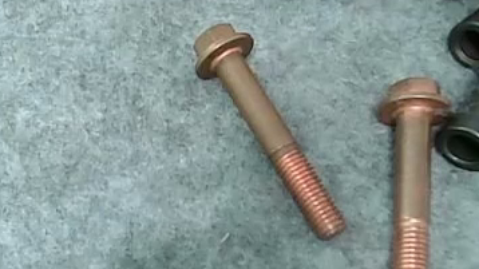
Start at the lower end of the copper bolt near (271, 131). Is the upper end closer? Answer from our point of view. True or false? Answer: false
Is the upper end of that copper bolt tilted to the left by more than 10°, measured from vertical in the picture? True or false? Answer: true
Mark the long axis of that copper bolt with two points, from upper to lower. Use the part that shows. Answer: (208, 29) and (335, 235)
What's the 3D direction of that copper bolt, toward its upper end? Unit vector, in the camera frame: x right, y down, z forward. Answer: x=-0.49, y=-0.82, z=0.31
